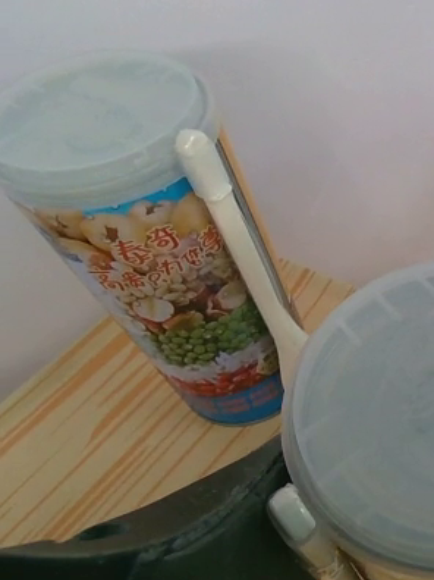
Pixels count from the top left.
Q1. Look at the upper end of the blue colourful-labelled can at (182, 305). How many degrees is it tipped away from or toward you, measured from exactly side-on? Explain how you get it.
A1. Ends: upper (91, 171); lower (261, 422)
Axis, lower to upper (right, down, forward): [-0.33, -0.64, -0.69]
Result: 46° toward me

